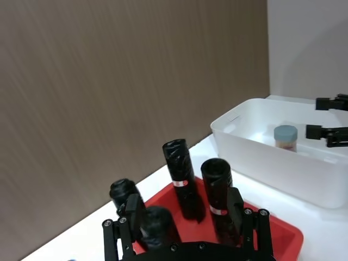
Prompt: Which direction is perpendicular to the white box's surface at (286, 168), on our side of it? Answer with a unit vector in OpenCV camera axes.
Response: (-0.73, 0.52, -0.45)

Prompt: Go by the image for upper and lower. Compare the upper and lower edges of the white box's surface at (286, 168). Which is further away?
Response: lower

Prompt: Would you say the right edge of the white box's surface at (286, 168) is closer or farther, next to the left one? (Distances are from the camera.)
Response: closer

